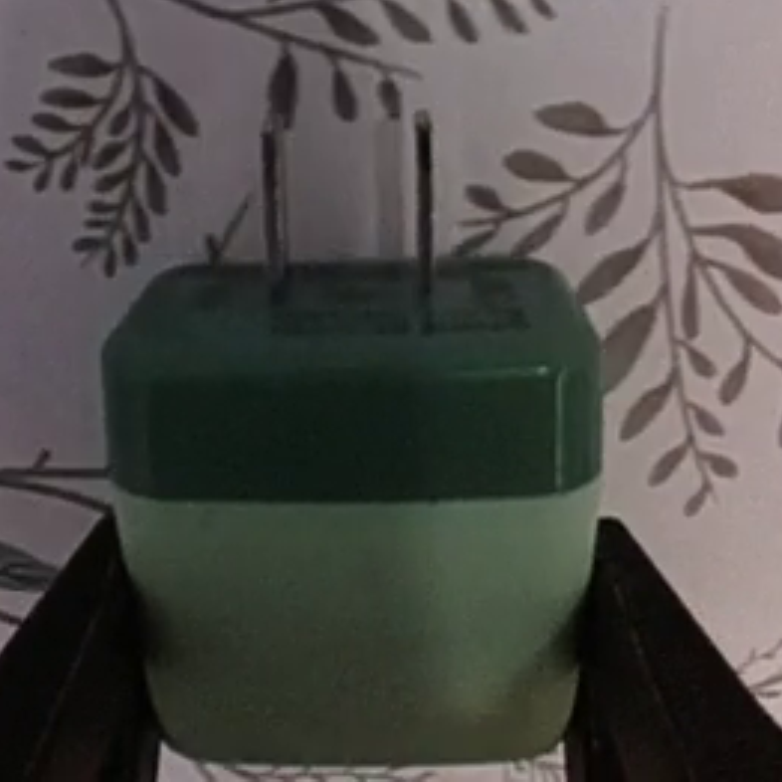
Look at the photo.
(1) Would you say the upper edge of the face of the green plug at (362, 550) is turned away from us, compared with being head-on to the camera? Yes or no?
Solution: No
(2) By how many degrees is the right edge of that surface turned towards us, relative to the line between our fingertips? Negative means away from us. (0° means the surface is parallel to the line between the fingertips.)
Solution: -1
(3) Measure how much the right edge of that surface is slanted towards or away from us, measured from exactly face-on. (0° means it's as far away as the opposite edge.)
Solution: Away by 1°
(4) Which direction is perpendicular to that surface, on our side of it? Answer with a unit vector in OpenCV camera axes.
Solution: x=0.04, y=0.40, z=-0.92
